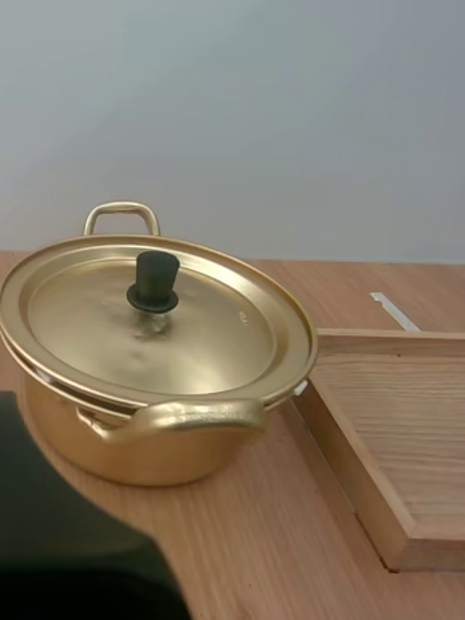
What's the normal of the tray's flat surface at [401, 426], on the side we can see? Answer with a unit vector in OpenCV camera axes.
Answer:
[0.21, -0.83, -0.51]
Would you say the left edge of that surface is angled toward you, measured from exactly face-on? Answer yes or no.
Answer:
Yes.
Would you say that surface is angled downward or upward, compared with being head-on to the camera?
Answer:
Up.
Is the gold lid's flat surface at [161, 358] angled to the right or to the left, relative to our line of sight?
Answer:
Right.
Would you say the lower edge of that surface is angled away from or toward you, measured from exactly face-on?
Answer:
Toward.
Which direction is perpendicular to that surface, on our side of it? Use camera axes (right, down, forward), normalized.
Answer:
[0.23, -0.84, -0.49]
